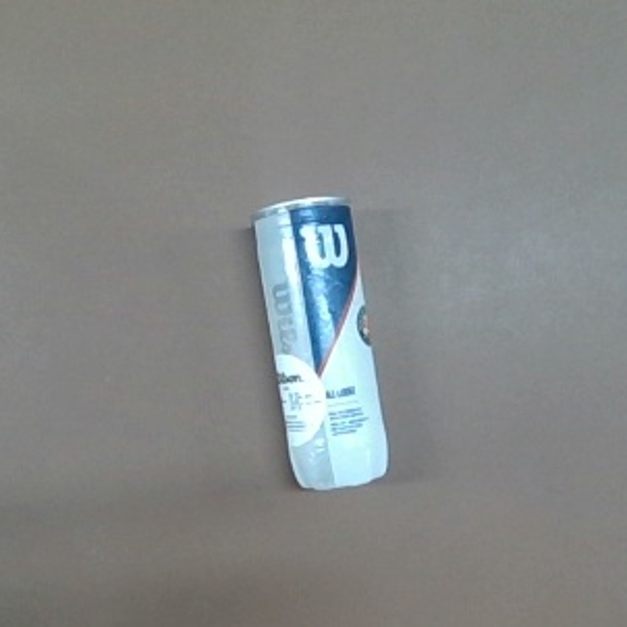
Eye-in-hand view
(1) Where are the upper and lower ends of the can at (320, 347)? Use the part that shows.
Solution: (301, 199) and (339, 488)
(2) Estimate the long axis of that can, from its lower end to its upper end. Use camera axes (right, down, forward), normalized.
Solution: (-0.13, -0.99, 0.02)
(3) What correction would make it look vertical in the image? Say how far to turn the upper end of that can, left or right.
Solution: turn it 8 deg right
